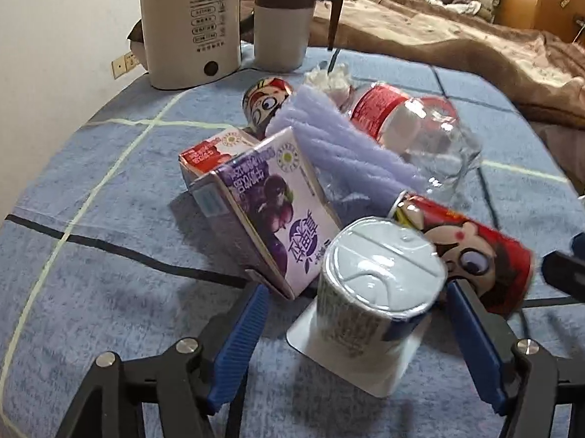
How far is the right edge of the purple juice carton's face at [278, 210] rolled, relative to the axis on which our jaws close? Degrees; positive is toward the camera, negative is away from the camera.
-49
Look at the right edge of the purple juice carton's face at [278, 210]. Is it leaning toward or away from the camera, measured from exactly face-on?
Away from the camera.
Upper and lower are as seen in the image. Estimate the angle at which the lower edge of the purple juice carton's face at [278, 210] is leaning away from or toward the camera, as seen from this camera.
6 deg toward the camera.
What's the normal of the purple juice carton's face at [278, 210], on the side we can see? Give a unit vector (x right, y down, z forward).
(0.61, -0.06, -0.79)
